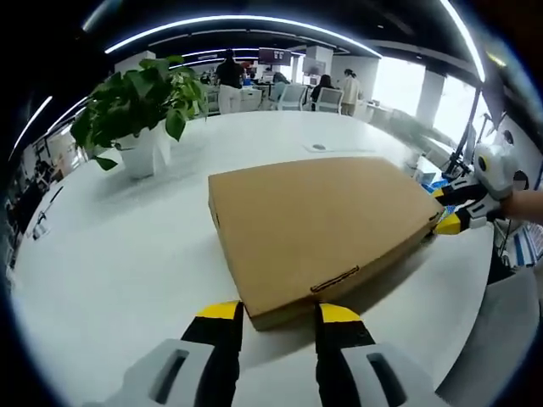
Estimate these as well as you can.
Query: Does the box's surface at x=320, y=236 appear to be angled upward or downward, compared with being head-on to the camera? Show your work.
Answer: Normal (right, down, forward): x=0.04, y=-0.74, z=-0.67
Result: Up
